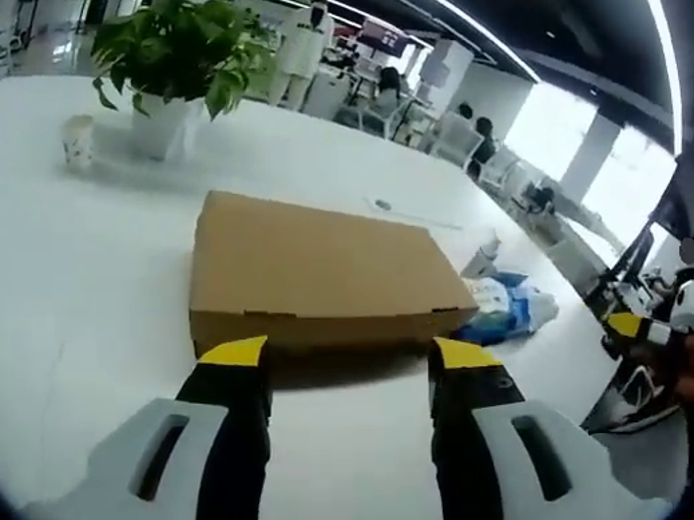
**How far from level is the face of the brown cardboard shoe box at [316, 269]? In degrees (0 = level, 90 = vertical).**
1 degree

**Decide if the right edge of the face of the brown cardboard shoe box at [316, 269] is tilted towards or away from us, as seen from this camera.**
Away

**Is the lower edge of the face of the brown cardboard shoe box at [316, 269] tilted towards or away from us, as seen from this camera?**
Towards

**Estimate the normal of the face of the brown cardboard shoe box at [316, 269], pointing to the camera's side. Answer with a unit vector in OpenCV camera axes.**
(0.36, -0.69, -0.63)

